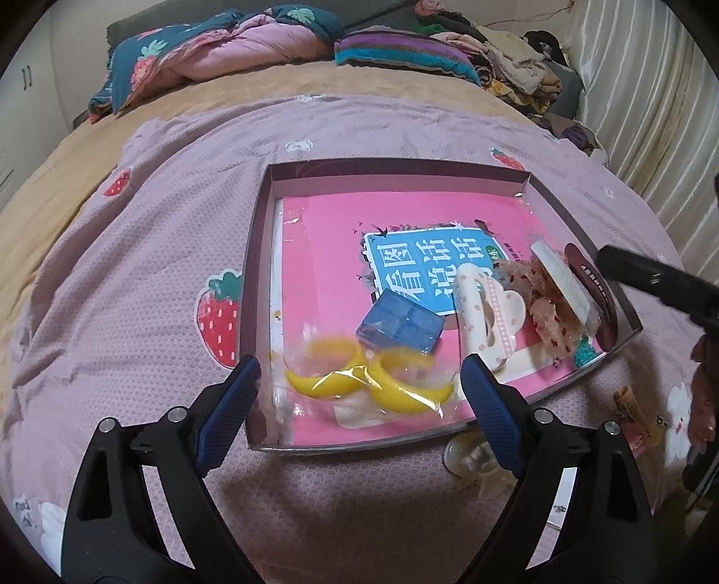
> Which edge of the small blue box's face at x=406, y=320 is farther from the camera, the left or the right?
the right edge
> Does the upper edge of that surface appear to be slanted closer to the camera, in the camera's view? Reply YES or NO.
NO
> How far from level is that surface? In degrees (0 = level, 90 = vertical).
5 degrees
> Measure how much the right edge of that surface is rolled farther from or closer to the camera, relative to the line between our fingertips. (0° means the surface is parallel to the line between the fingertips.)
4 degrees farther from the camera
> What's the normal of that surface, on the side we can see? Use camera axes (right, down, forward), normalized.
x=0.09, y=-0.50, z=-0.86
